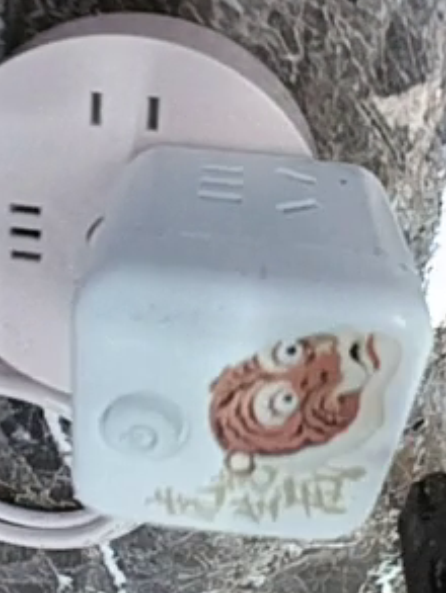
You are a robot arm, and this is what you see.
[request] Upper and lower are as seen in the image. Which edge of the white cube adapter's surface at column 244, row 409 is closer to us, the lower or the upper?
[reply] upper
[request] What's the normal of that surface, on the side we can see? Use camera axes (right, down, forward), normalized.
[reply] x=-0.04, y=0.53, z=-0.85
